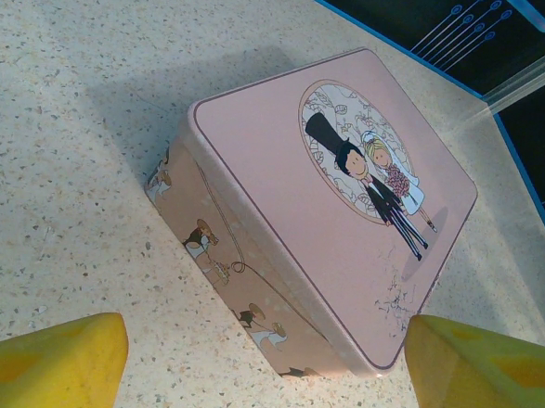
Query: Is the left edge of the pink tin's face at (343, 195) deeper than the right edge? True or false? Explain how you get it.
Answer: Normal (right, down, forward): x=0.55, y=-0.41, z=-0.73
Result: false
